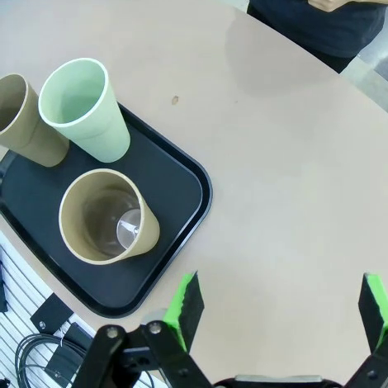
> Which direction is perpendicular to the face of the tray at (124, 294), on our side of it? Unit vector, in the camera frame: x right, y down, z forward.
x=-0.04, y=-0.20, z=-0.98
